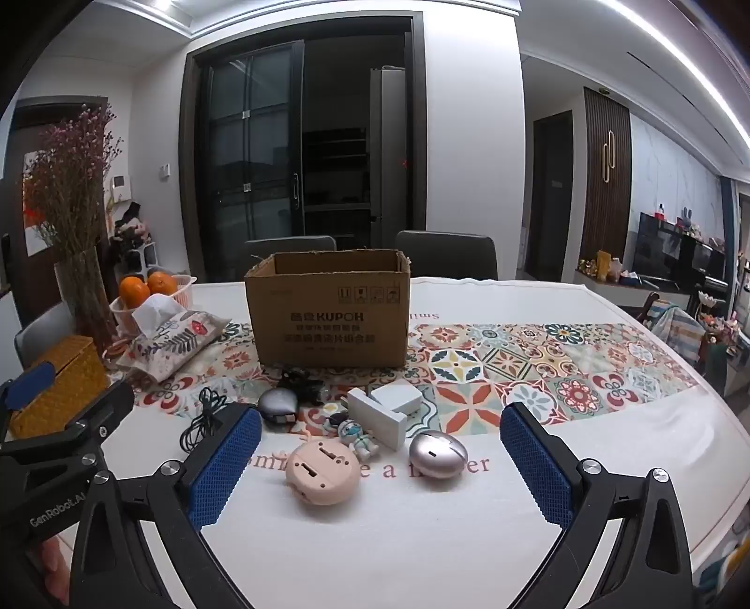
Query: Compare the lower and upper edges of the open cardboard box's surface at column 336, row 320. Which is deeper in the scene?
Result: the lower edge
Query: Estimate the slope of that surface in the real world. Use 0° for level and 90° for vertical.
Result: 89 deg
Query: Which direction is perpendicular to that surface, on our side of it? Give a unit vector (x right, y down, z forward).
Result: [-0.04, 0.41, -0.91]
